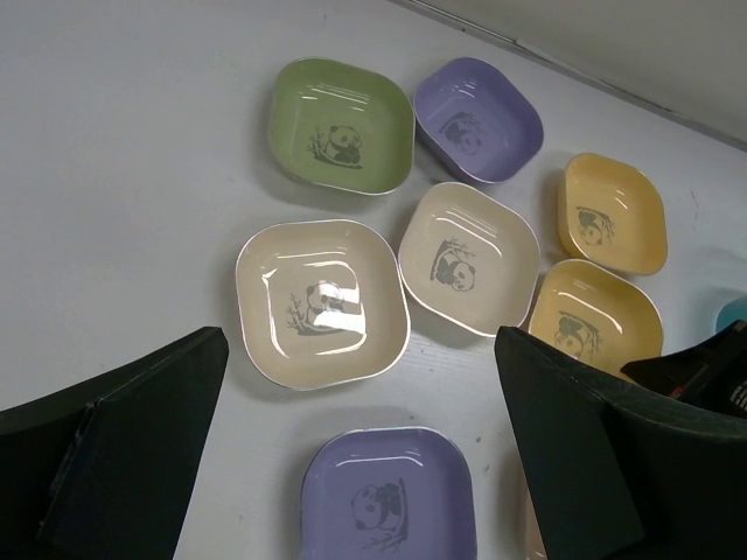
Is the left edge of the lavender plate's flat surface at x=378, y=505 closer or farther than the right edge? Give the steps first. Normal (right, down, forward): x=0.29, y=-0.28, z=-0.92
Result: Closer.
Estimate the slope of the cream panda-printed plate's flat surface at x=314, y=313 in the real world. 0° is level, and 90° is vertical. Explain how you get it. Normal (right, down, forward): x=0.29, y=-0.29, z=-0.91
Up: x=0.29, y=-0.30, z=-0.91
Result: 0 degrees.
